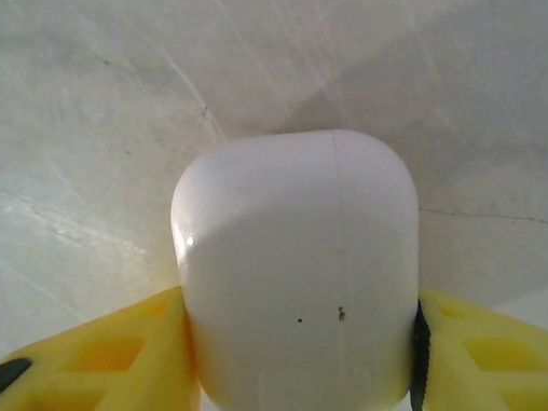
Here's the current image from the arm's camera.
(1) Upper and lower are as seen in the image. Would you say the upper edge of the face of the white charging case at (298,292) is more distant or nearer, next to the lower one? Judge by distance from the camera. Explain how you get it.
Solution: Normal (right, down, forward): (-0.08, 0.27, -0.96)
Result: Nearer
